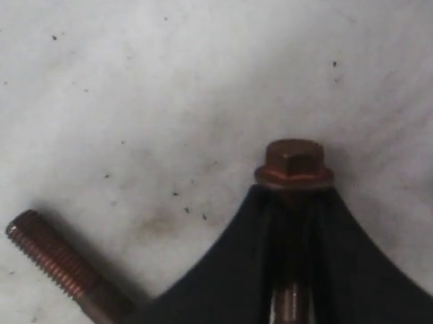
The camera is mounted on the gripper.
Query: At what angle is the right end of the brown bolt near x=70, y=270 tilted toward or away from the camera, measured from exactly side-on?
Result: Toward the camera by 3°
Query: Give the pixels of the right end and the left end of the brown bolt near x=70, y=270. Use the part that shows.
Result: x=124, y=322 and x=15, y=218
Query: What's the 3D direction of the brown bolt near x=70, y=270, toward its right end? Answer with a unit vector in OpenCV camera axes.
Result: [0.72, 0.69, 0.00]
